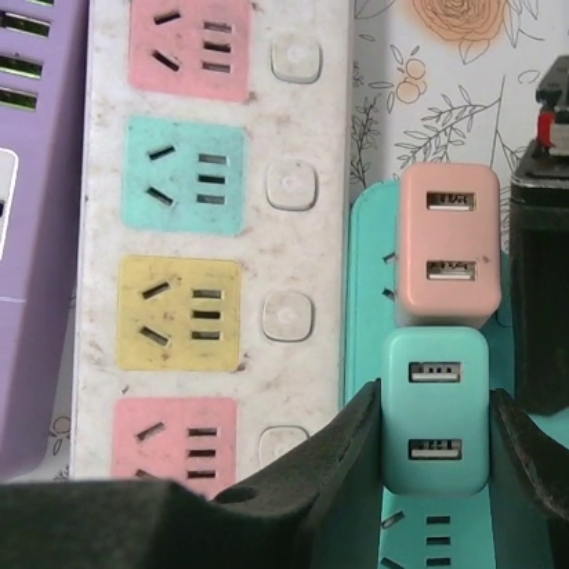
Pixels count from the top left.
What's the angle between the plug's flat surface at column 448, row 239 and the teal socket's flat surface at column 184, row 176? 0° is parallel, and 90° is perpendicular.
13°
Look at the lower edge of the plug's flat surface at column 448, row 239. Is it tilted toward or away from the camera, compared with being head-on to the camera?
Toward
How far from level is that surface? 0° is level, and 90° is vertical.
13°
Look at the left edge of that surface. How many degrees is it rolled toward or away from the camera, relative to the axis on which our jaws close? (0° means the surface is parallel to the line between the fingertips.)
Toward by 5°
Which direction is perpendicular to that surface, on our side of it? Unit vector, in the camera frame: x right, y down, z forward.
(-0.20, -0.22, -0.95)
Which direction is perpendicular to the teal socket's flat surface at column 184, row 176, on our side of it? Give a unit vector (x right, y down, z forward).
(0.00, -0.11, -0.99)
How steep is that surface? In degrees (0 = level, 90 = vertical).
0°
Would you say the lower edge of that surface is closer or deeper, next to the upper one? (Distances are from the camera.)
Closer
